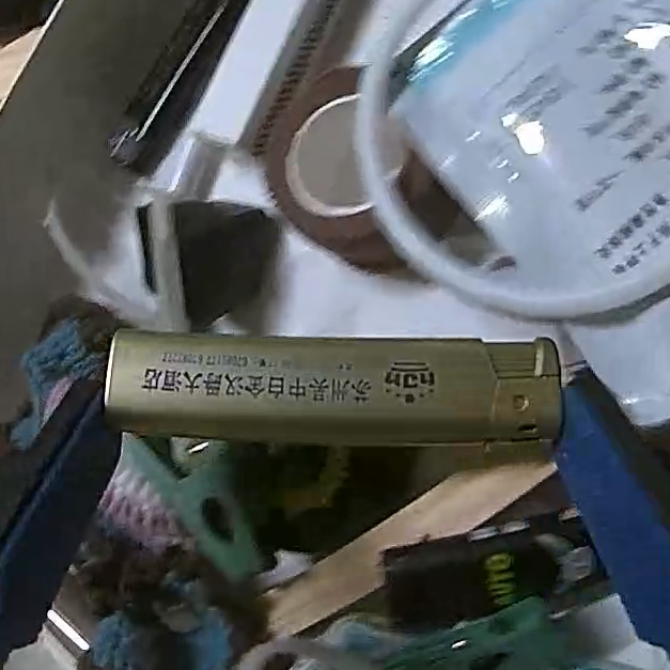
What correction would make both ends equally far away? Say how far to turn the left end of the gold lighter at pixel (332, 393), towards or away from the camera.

Turn it 1° towards the camera.

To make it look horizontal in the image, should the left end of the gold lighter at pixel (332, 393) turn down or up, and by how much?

Turn it 2° down.

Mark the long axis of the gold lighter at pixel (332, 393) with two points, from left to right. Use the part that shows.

(105, 376) and (560, 395)

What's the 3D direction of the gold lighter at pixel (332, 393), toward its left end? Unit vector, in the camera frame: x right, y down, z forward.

x=-1.00, y=-0.04, z=0.02

